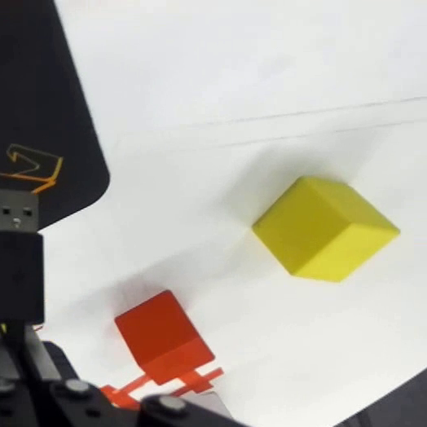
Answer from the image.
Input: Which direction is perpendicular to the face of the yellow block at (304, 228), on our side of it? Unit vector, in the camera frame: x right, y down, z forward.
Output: x=-0.69, y=-0.14, z=-0.71
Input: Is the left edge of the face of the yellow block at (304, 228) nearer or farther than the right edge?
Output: Farther
